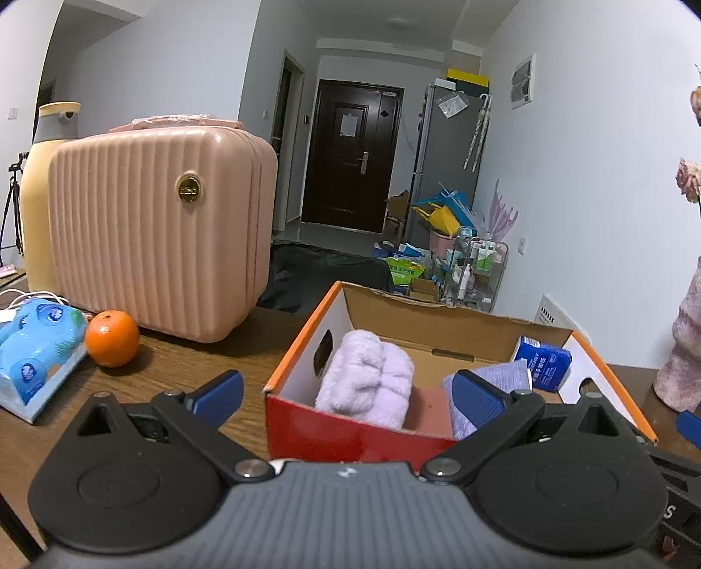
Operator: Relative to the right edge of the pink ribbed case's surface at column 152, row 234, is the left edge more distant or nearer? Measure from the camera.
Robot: more distant
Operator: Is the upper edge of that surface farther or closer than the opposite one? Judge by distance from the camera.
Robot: closer
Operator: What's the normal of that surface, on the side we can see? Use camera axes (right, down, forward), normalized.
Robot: x=-0.07, y=0.35, z=-0.94
